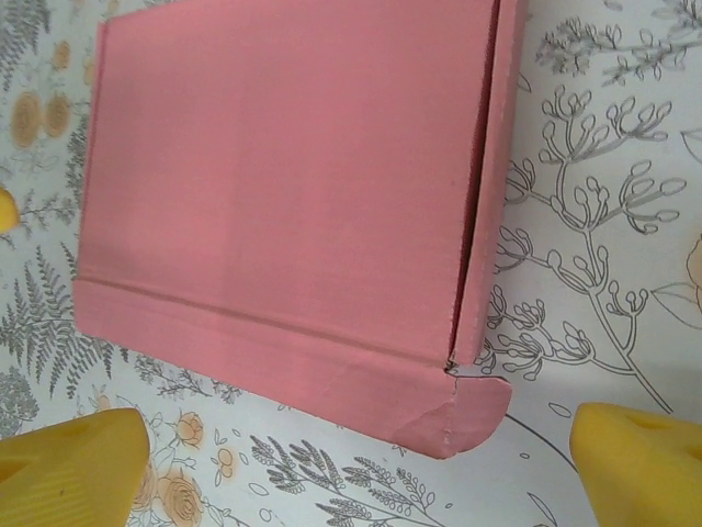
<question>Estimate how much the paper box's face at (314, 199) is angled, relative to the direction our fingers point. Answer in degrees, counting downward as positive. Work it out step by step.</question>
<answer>Normal (right, down, forward): [-0.48, -0.03, -0.88]
Fingers: [0.00, -0.42, 0.91]
Result: -27</answer>
